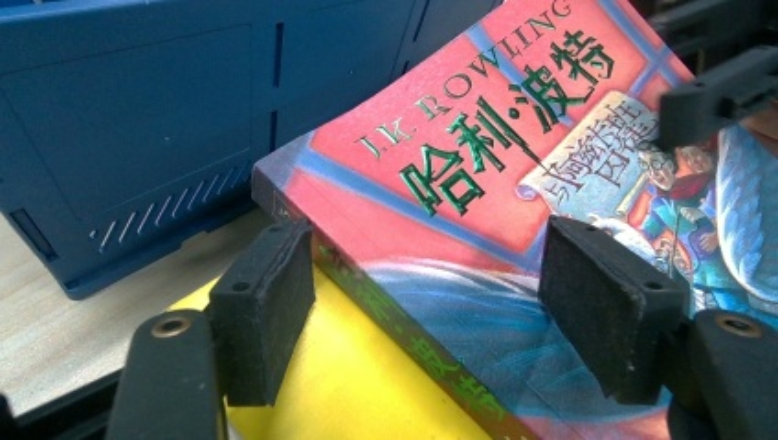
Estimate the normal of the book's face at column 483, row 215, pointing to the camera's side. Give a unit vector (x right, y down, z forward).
[0.24, -0.42, -0.87]
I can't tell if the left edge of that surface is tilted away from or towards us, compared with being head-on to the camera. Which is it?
towards us
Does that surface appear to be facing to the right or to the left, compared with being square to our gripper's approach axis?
to the right
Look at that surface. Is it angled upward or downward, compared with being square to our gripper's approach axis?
upward
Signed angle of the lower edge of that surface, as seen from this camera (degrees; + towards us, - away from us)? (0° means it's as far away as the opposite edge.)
29
